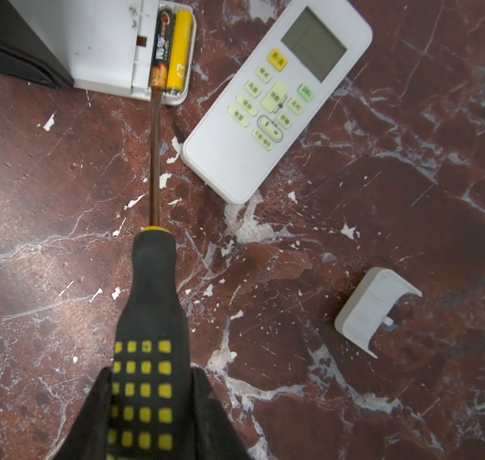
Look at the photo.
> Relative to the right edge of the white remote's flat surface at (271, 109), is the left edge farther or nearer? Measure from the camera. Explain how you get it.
Normal (right, down, forward): x=0.39, y=0.08, z=-0.92
Result: Nearer.
